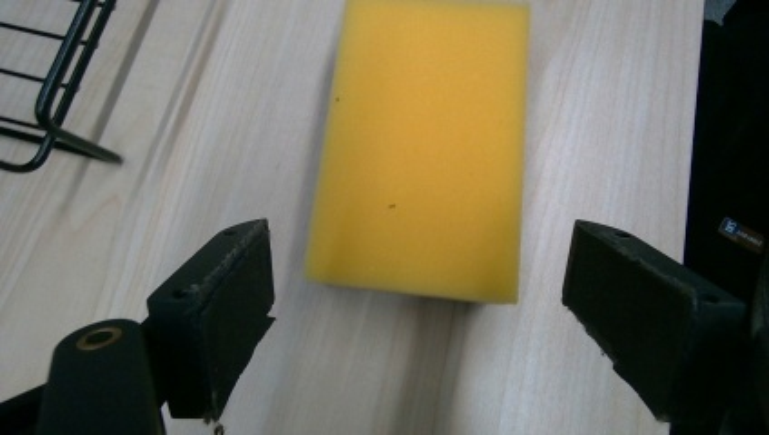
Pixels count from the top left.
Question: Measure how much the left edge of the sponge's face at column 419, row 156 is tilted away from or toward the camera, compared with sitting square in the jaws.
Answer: 2 deg away

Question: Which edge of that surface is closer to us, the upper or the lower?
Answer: lower

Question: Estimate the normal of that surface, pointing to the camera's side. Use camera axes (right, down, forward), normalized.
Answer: [-0.03, -0.20, -0.98]

